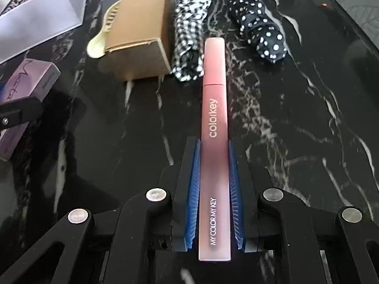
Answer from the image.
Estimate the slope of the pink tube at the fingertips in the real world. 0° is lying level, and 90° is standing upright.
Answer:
0 degrees.
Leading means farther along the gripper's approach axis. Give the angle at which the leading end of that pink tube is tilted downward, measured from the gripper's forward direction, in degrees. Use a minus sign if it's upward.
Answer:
-35
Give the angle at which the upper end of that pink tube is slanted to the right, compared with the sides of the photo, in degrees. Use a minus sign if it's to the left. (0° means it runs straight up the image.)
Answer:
0
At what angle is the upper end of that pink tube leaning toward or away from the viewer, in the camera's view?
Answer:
29 degrees away.
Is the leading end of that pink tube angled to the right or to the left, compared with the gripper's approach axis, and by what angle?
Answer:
1 degree right.
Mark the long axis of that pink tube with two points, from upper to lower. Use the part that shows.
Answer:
215,38 and 214,261
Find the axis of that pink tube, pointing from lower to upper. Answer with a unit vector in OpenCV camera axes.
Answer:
x=0.06, y=-0.90, z=0.43
